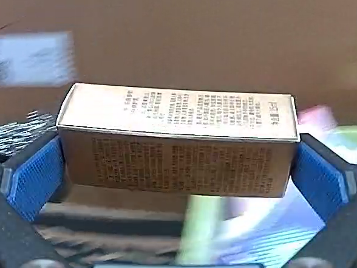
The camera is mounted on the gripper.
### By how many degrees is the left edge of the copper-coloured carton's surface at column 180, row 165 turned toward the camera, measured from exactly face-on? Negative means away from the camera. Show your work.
Normal (right, down, forward): (-0.07, 0.63, -0.77)
Result: -5

